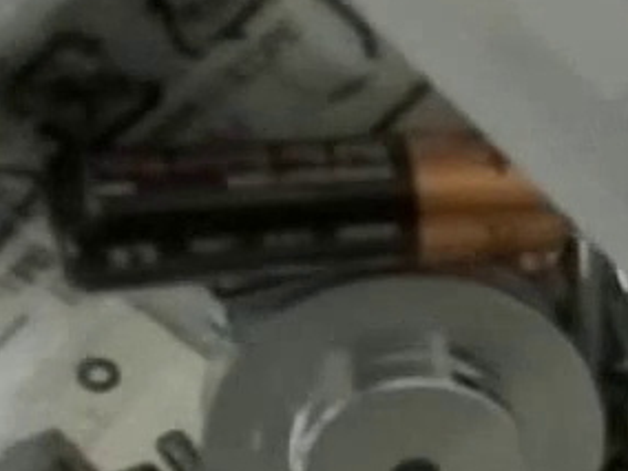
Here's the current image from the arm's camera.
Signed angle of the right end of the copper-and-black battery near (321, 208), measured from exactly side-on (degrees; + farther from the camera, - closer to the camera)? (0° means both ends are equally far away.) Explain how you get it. Ends: right (564, 197); left (53, 221)
Axis, left to right (right, down, forward): x=1.00, y=-0.09, z=0.00
Result: 1
